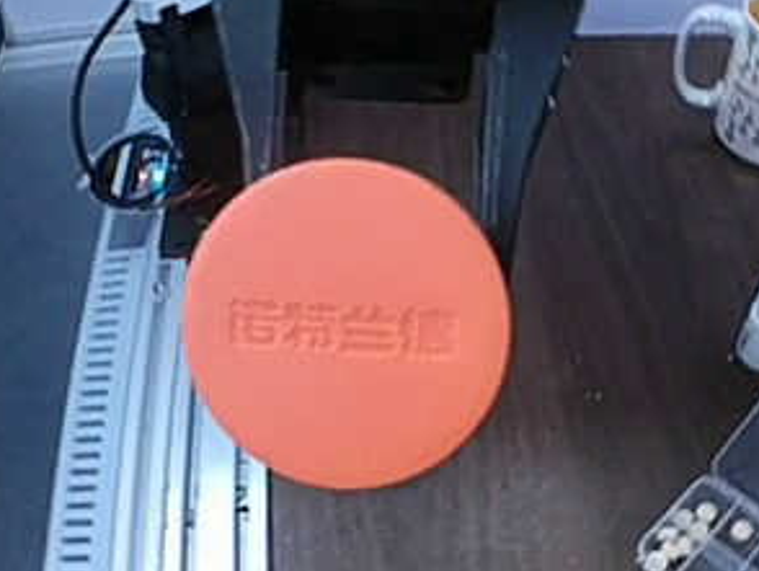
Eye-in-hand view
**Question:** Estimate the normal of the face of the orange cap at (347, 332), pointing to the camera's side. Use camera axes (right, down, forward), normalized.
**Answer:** x=-0.04, y=0.08, z=-1.00

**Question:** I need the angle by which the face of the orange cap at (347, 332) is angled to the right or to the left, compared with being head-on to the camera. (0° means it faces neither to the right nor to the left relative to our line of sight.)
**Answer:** 4 degrees left

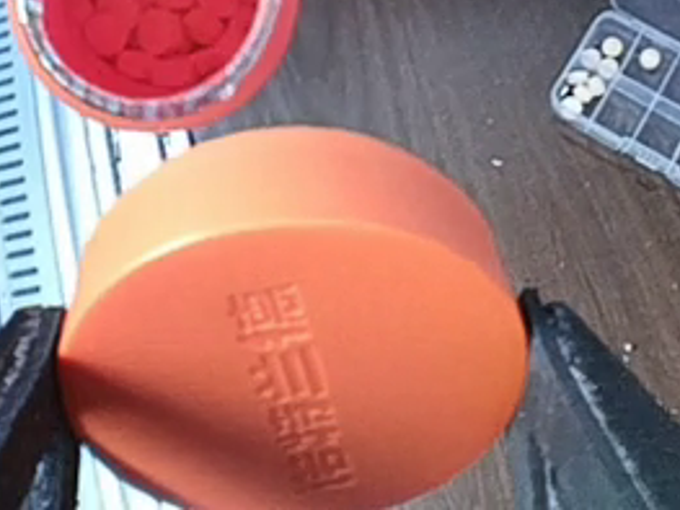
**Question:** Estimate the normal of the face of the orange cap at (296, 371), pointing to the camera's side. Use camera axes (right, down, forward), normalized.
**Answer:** x=0.11, y=0.57, z=-0.81

